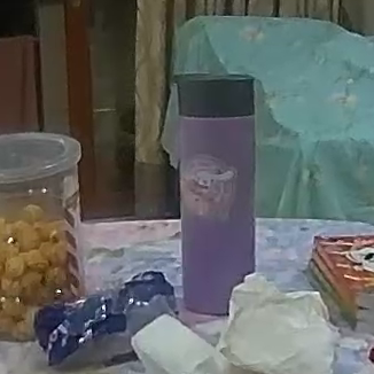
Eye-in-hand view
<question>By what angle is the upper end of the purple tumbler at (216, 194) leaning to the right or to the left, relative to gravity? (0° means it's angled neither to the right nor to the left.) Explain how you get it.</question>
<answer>Ends: upper (217, 73); lower (214, 315)
Axis, lower to upper (right, down, forward): (0.00, -0.98, -0.19)
Up: (-0.03, -0.98, -0.21)
Result: To the right by 2°</answer>
